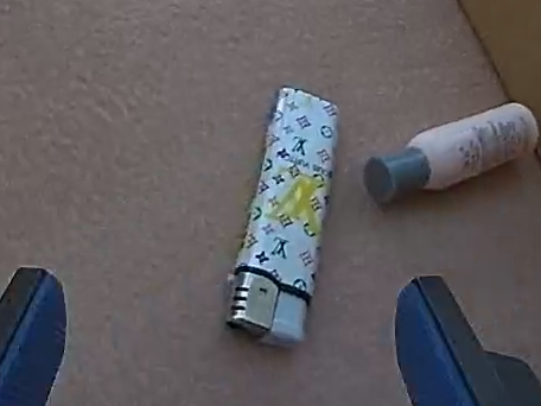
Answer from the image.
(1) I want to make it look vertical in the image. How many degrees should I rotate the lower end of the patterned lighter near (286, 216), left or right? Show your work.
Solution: Ends: lower (260, 340); upper (311, 91)
Result: Turn it 12° right
